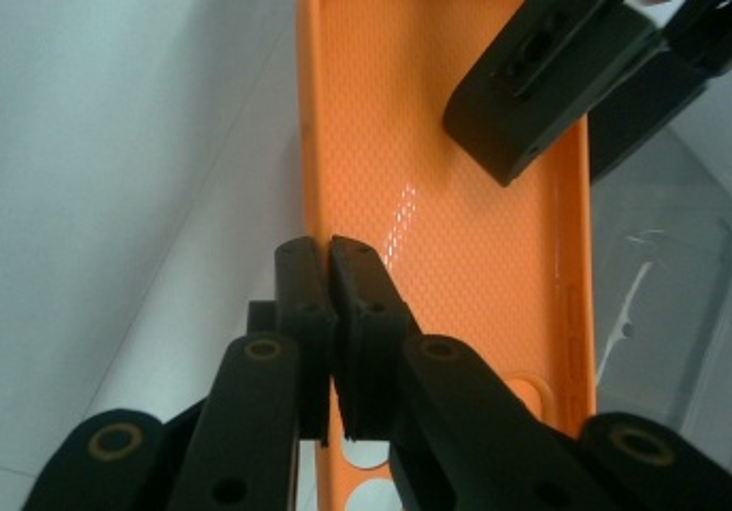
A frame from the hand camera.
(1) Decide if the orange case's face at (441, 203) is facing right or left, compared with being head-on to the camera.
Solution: right
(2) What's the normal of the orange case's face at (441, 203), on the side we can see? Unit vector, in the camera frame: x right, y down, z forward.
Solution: (0.37, 0.05, -0.93)
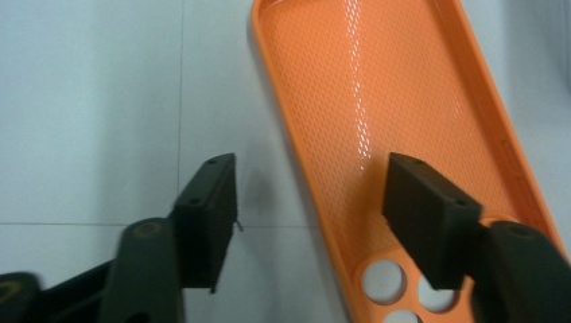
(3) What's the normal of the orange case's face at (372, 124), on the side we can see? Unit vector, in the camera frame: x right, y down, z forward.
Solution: (-0.02, -0.04, -1.00)
